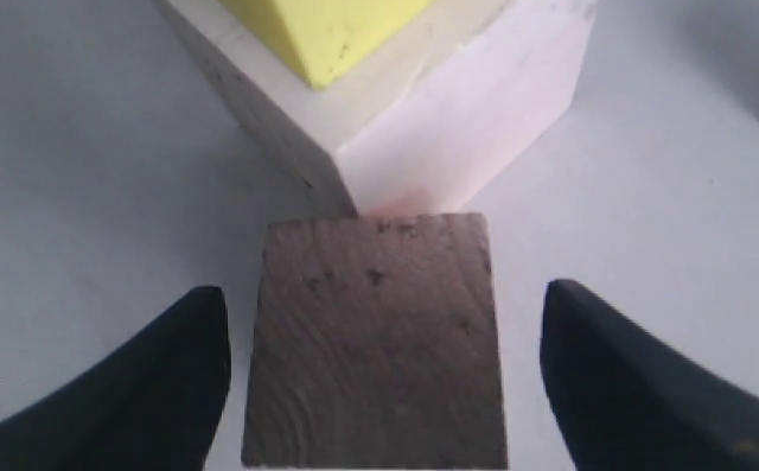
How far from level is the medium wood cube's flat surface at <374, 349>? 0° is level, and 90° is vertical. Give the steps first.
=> Normal (right, down, forward): (-0.16, -0.36, -0.92)
Up: (-0.15, -0.34, -0.93)
Result: 1 deg
